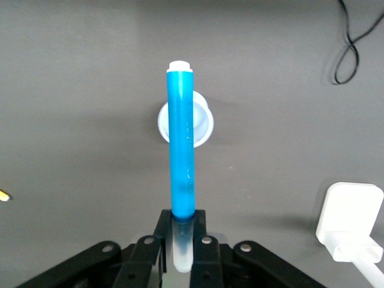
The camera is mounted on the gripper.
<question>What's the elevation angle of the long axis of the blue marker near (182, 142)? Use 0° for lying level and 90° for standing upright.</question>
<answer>6°</answer>
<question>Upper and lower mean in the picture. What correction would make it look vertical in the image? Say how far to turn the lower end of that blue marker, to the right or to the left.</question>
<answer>turn it left by 1°</answer>
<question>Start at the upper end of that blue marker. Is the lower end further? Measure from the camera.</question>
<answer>yes</answer>
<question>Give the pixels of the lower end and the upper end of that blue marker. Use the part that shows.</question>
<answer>(184, 222) and (180, 61)</answer>
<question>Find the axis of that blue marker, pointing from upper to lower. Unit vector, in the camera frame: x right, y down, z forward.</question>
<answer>x=0.01, y=0.97, z=0.22</answer>
